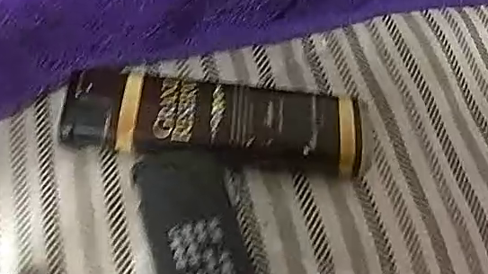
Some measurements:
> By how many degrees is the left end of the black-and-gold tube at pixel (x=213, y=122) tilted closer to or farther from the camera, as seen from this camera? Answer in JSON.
{"direction": "closer", "degrees": 2}
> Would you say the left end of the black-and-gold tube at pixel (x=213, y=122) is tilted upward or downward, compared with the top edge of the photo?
Up
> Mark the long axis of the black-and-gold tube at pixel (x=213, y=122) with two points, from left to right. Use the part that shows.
(x=61, y=98) and (x=363, y=147)
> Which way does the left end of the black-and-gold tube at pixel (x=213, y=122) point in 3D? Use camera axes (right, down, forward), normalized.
x=-0.98, y=-0.16, z=-0.09
